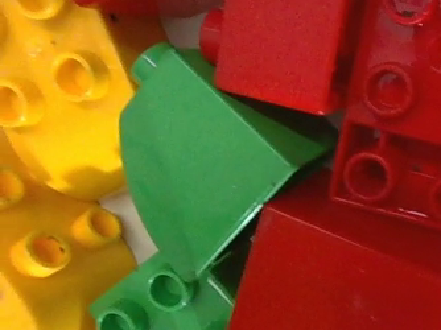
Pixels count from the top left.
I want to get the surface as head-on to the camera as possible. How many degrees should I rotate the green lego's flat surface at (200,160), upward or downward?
Turn it up by 14 degrees

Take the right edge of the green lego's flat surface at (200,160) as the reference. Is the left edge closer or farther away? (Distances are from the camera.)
Farther away

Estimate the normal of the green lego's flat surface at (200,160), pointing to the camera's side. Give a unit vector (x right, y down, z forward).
[-0.48, 0.21, -0.85]

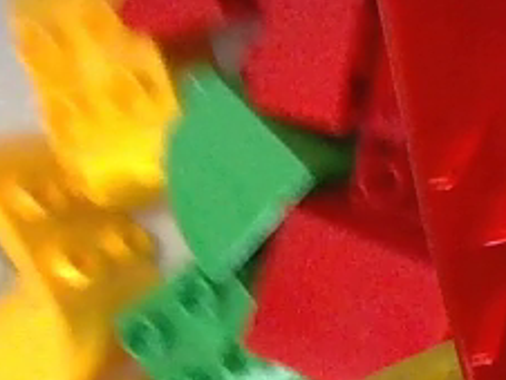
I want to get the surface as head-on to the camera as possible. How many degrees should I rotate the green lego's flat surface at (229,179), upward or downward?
Turn it up by 11 degrees

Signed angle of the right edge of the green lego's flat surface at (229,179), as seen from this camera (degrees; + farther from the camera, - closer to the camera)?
-34

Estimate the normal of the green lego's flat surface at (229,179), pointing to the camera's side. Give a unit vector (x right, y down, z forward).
[-0.53, 0.17, -0.83]

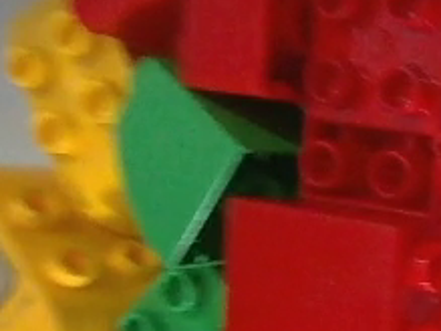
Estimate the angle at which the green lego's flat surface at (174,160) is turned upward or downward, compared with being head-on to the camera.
Up by 1 degree

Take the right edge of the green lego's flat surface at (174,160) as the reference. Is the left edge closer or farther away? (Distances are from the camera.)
Farther away

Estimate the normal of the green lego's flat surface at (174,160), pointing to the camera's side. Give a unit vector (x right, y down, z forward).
[-0.71, -0.01, -0.70]

